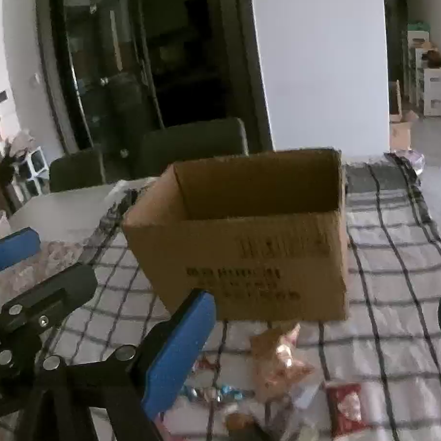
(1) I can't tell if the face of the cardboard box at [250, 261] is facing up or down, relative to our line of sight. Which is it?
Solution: Down
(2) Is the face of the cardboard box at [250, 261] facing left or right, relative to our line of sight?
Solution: Left
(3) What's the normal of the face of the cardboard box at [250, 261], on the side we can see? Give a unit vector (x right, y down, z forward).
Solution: [-0.31, 0.60, -0.74]
